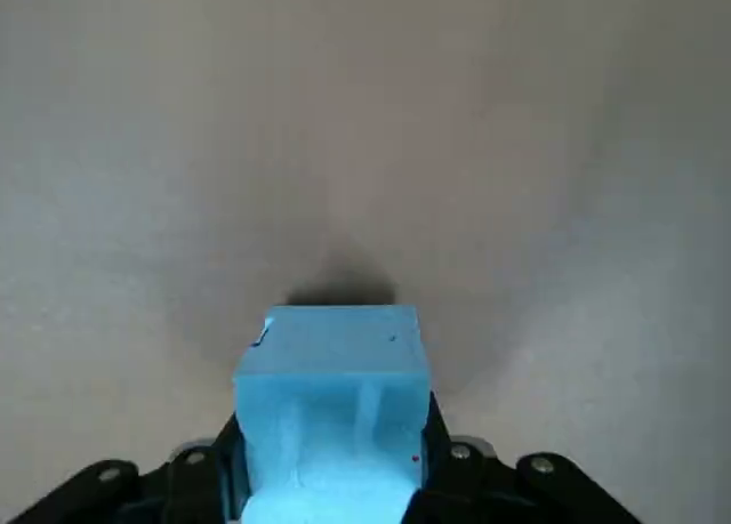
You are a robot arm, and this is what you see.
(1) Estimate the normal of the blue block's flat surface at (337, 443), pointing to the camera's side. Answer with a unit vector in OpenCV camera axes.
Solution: [0.00, 0.14, -0.99]
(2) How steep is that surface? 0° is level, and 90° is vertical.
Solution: 7°
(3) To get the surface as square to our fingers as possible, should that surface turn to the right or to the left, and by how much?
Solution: 0°
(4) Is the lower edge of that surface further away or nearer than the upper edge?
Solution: Further away
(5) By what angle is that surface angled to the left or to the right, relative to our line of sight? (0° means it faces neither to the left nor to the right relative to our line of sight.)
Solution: Left by 4°
